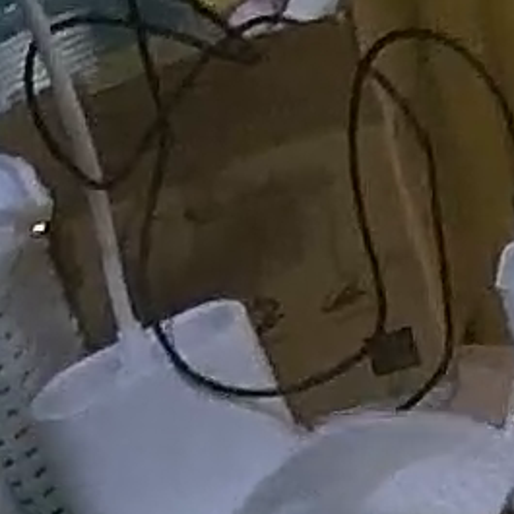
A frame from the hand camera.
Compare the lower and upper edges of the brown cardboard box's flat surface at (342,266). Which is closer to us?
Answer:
The upper edge.
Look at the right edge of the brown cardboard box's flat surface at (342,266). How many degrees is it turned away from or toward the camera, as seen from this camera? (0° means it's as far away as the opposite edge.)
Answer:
Toward the camera by 1 degree.
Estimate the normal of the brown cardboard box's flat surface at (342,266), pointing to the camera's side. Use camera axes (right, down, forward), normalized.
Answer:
x=-0.08, y=0.32, z=-0.94
